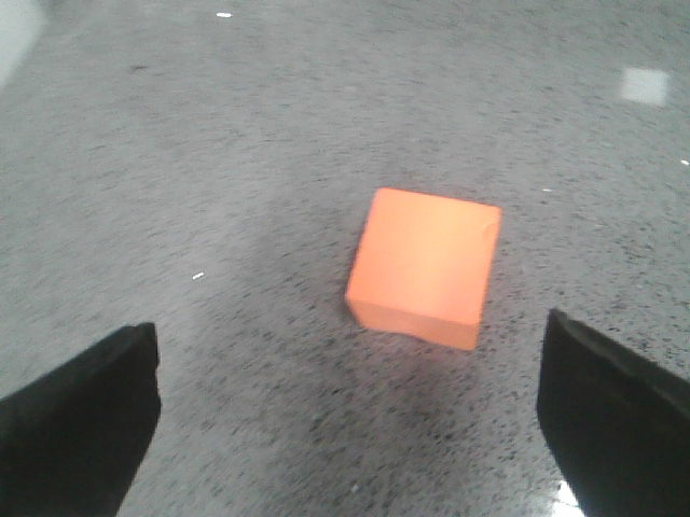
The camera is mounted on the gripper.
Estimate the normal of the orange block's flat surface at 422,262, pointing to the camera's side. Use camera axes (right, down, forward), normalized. x=-0.18, y=-0.35, z=-0.92
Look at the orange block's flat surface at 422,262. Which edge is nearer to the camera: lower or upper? The lower edge
